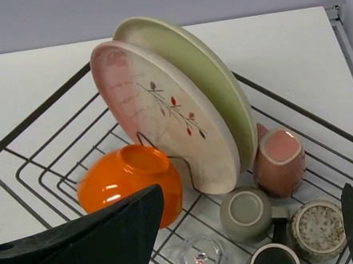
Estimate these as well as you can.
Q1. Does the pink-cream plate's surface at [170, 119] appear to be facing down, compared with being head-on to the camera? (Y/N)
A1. Y

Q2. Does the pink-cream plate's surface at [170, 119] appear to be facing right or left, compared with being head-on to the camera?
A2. Left.

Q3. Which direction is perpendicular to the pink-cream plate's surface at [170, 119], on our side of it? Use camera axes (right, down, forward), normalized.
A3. x=-0.68, y=0.59, z=-0.43

